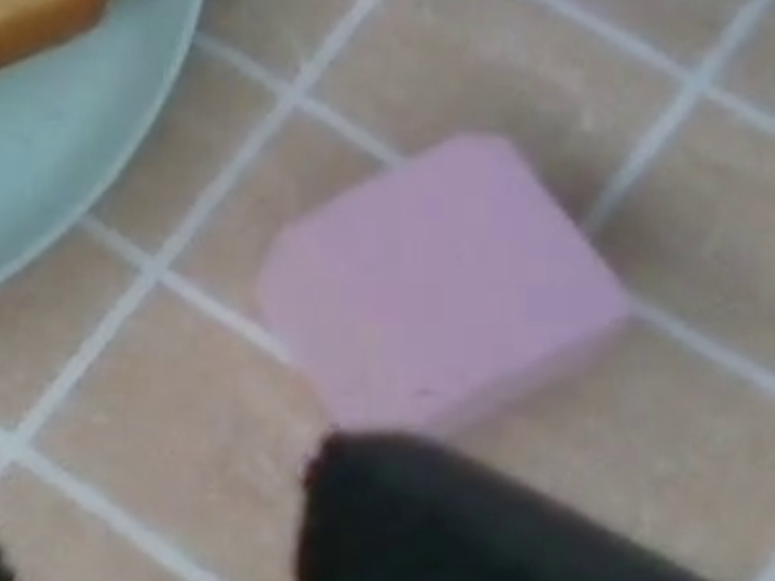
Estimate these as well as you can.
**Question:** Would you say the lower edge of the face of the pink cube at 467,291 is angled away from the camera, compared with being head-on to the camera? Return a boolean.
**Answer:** false

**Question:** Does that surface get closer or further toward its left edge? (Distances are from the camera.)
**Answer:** closer

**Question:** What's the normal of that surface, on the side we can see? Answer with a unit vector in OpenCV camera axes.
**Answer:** [0.20, -0.33, -0.92]

